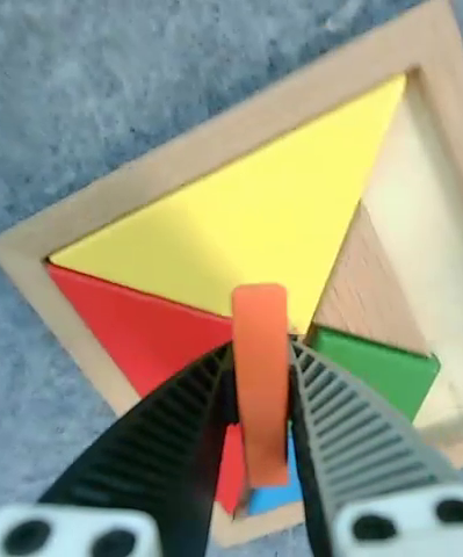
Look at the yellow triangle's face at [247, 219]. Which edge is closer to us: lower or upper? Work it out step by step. Normal (right, down, forward): x=-0.12, y=0.40, z=-0.91
Result: upper
